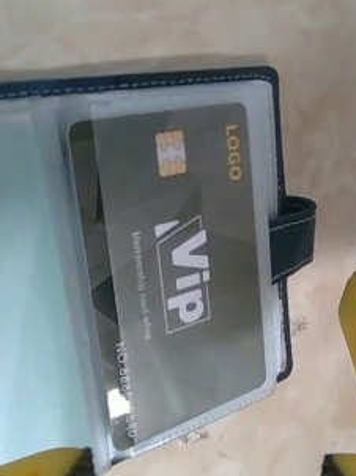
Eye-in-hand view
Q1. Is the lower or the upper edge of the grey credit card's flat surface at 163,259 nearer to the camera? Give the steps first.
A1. Normal (right, down, forward): x=0.57, y=0.14, z=-0.81
Result: upper

